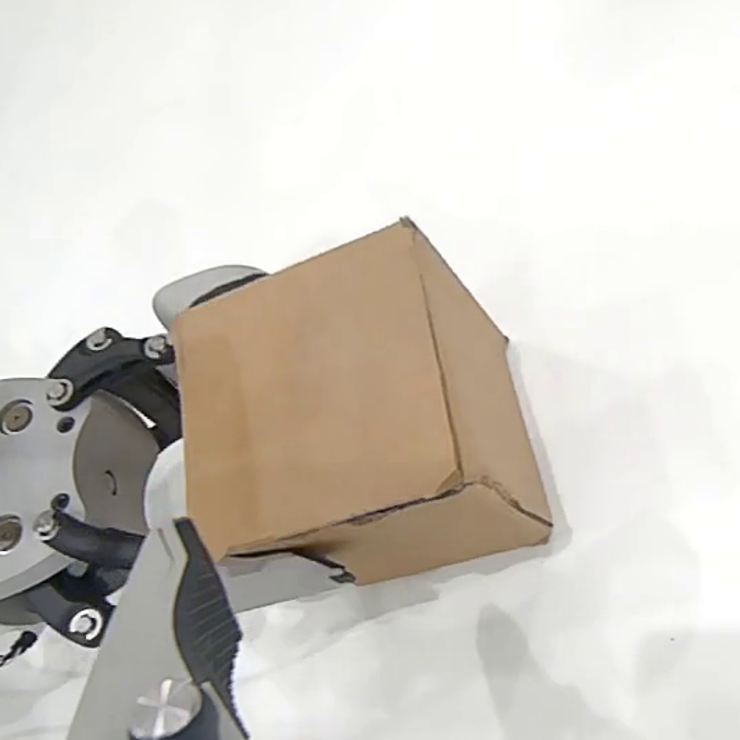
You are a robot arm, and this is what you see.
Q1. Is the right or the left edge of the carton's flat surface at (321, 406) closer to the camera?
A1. right

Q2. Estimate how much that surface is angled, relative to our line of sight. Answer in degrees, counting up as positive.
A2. 18

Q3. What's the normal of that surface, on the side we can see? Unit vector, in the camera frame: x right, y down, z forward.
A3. [-0.50, -0.31, -0.81]

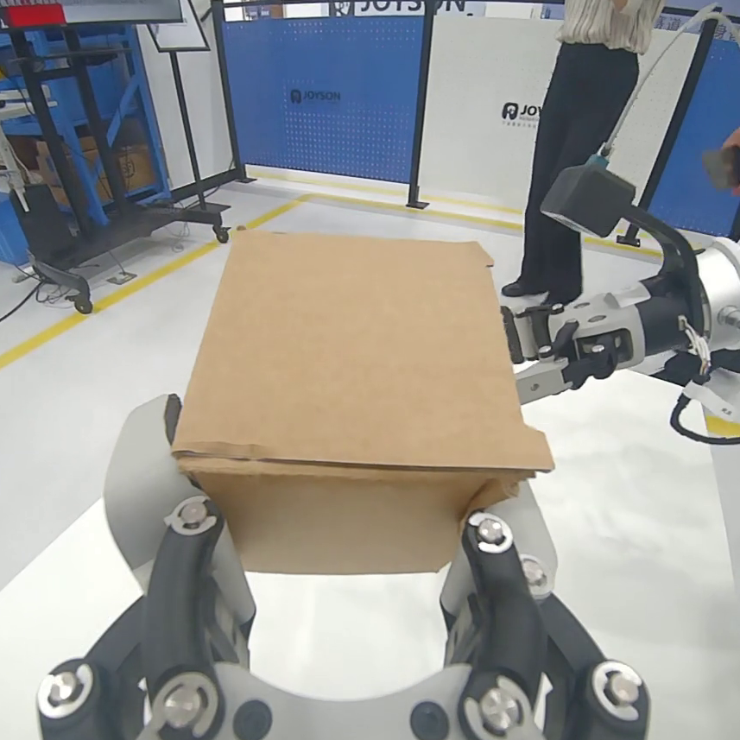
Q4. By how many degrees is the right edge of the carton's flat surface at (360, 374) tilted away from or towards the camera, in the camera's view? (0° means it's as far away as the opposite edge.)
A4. away by 6°

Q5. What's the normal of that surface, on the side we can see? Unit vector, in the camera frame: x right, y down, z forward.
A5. [0.10, -0.64, -0.76]

